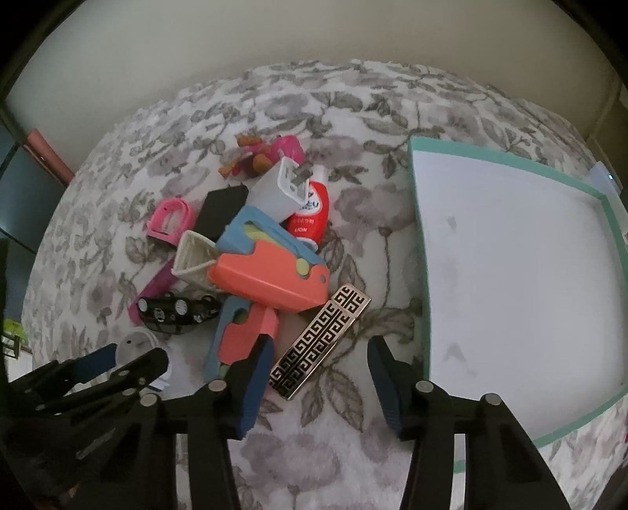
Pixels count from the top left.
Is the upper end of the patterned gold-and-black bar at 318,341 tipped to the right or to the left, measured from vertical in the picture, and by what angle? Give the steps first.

Ends: upper 357,288; lower 277,393
Result: right by 38°

